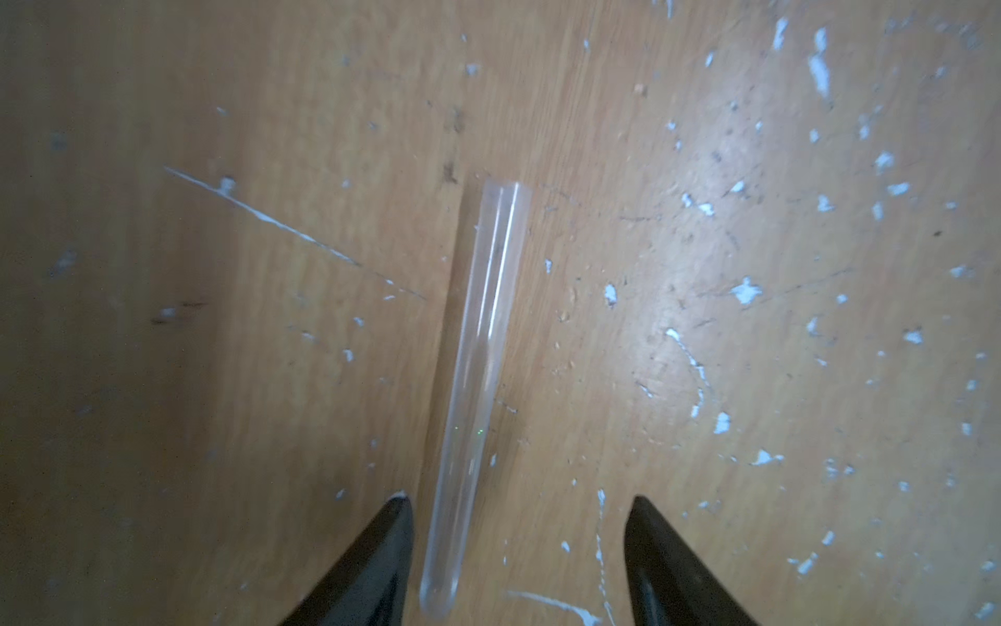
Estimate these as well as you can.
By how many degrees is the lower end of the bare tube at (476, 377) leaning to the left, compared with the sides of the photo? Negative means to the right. 10
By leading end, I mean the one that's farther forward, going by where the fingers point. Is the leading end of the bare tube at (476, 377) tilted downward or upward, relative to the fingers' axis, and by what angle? up by 72°
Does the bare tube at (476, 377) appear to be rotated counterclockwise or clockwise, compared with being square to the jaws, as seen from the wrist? CW
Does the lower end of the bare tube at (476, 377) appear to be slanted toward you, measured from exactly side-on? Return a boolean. false
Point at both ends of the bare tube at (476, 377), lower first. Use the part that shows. (435, 618) and (510, 181)
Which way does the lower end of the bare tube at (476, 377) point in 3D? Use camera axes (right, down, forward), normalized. x=-0.19, y=0.97, z=0.15
